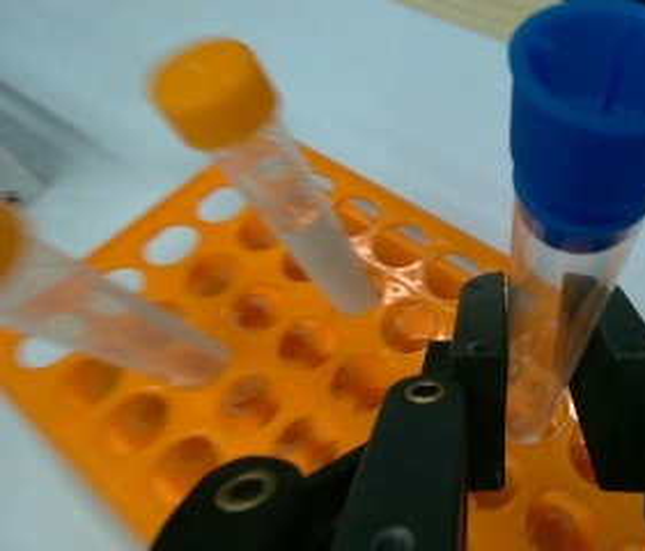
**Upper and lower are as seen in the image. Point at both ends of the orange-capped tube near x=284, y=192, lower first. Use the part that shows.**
x=368, y=308 and x=181, y=51

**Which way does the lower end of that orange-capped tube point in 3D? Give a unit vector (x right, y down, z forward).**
[0.38, 0.50, 0.78]

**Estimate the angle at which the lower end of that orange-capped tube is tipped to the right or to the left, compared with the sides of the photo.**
36° to the right.

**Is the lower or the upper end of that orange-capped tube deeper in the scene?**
The lower end.

